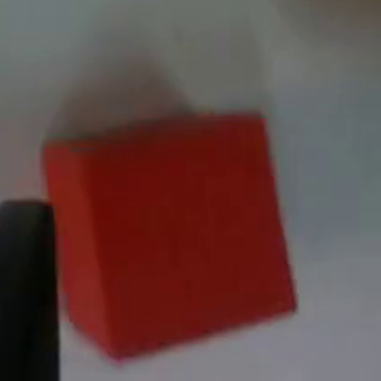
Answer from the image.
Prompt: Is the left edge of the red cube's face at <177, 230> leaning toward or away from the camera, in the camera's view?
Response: toward

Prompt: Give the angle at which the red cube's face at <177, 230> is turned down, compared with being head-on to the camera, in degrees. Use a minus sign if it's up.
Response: 4

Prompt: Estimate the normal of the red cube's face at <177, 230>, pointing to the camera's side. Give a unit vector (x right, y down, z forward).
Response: [0.33, 0.03, -0.94]

